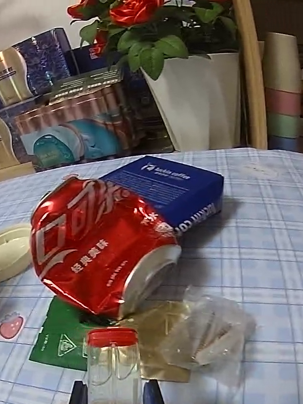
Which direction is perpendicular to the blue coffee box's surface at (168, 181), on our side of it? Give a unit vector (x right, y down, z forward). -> [-0.18, -0.85, -0.50]
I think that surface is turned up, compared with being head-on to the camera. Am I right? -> yep
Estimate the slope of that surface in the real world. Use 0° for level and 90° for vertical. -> 3°
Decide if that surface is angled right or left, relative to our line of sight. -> left
